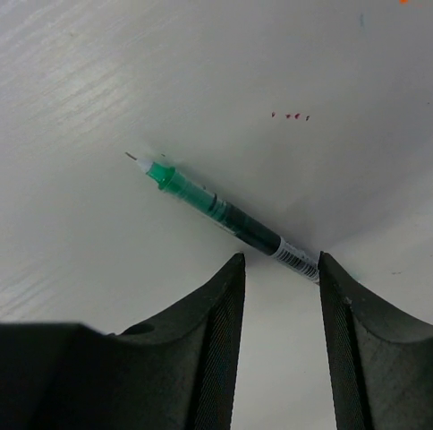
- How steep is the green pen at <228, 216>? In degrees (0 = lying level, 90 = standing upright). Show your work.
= Ends: right <322, 275>; left <126, 151>
Axis, left to right (right, down, forward): (0.77, 0.48, 0.42)
Up: (0.10, 0.57, -0.82)
Result: 1°
